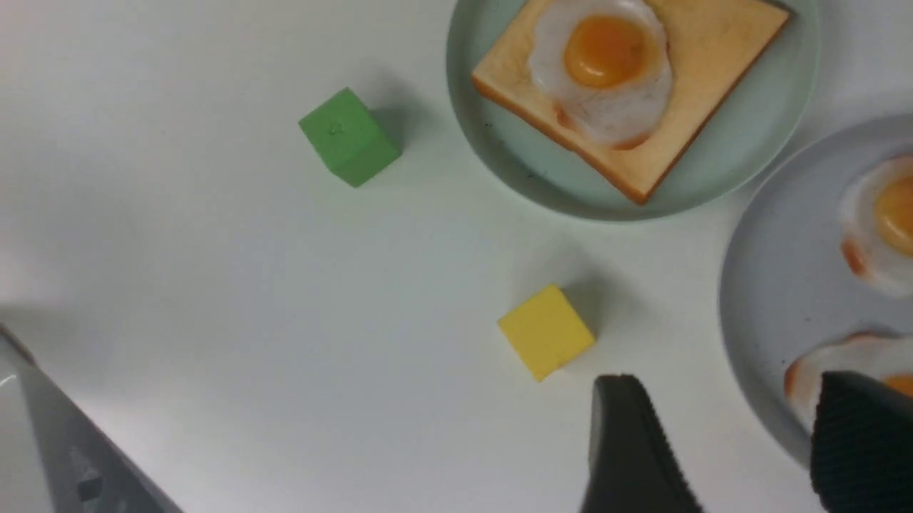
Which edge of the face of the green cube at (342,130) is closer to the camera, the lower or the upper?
Lower.
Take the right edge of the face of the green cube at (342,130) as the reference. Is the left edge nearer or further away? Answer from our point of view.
Further away.
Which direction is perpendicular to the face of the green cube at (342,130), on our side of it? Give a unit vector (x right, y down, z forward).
x=-0.20, y=-0.15, z=-0.97
